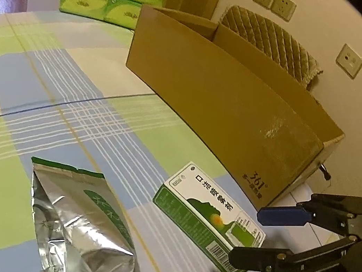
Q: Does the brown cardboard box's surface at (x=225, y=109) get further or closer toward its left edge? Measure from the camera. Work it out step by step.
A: Normal (right, down, forward): [-0.70, 0.16, -0.69]
Result: further
